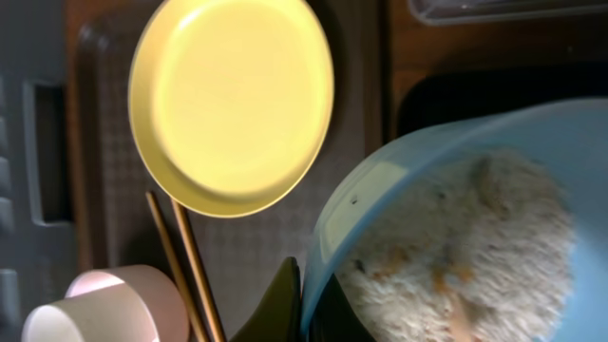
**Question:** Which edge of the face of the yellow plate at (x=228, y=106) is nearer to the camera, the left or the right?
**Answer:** right

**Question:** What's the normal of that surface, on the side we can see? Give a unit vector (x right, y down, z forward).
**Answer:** x=-0.34, y=0.09, z=-0.94

